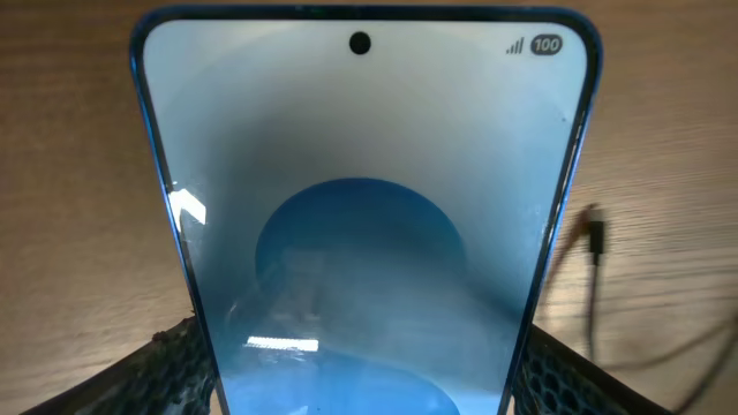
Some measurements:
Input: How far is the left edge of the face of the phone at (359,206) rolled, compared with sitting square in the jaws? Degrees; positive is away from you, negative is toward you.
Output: 2
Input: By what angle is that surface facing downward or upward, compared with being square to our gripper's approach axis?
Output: 0°
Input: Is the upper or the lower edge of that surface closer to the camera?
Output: the upper edge
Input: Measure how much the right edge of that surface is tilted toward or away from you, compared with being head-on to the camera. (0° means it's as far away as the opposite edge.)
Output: toward me by 4°
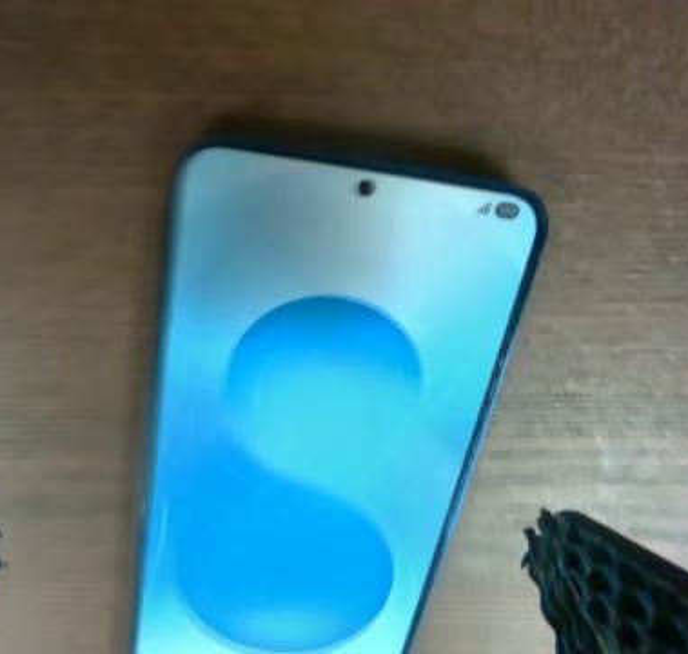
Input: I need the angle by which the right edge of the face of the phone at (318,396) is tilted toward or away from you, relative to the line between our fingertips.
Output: 0°
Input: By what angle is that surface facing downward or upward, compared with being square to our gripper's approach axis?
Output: upward by 6°
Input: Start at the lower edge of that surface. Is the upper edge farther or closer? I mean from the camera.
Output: closer
